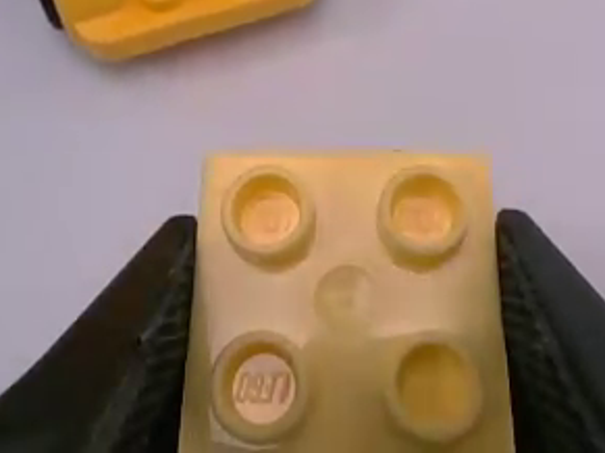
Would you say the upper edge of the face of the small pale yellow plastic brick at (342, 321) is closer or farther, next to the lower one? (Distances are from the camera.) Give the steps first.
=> Normal (right, down, forward): x=-0.01, y=-0.24, z=-0.97
Result: farther
